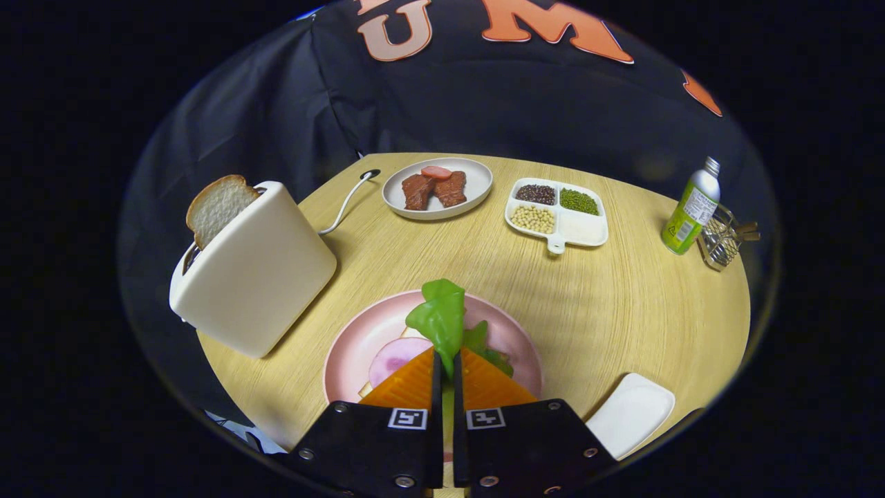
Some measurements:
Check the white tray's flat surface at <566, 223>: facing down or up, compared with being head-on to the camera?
Up.
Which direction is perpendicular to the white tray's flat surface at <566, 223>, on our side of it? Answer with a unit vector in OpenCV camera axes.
(-0.20, -0.66, -0.72)
